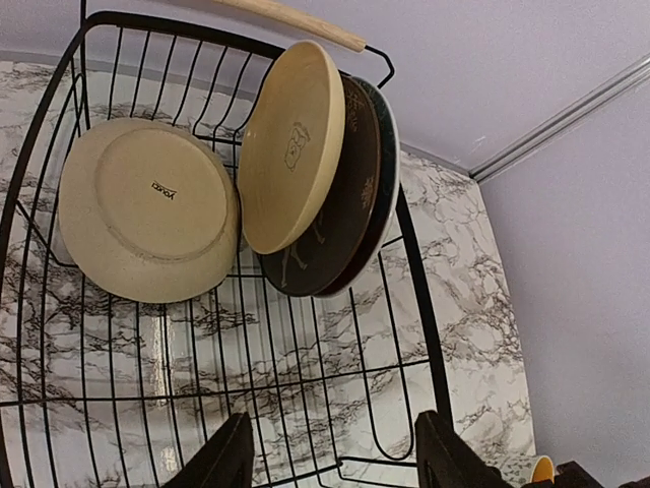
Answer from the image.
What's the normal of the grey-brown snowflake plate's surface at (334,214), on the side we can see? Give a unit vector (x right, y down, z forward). (-0.81, -0.13, -0.56)
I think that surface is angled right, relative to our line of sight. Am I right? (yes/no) no
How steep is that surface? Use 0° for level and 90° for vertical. 86 degrees
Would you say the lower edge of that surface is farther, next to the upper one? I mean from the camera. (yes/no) no
